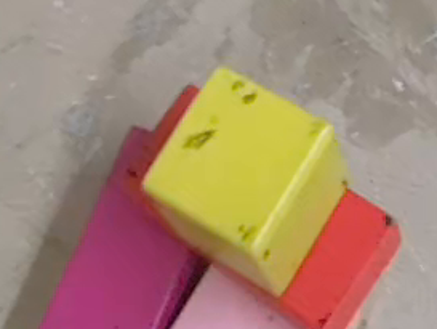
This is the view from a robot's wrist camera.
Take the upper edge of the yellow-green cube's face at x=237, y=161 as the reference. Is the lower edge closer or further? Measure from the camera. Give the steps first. Normal (right, down, forward): (-0.19, -0.35, -0.92)
Result: Closer
